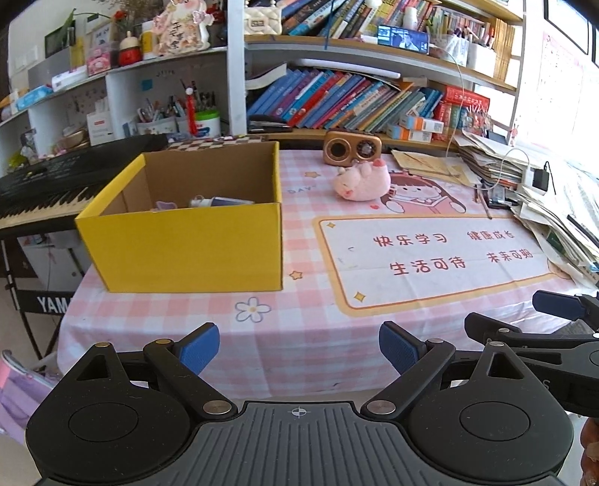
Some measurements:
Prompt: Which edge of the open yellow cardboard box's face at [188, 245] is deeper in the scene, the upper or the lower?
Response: lower

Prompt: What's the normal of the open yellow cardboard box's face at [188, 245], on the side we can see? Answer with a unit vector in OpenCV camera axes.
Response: x=0.08, y=0.61, z=-0.79

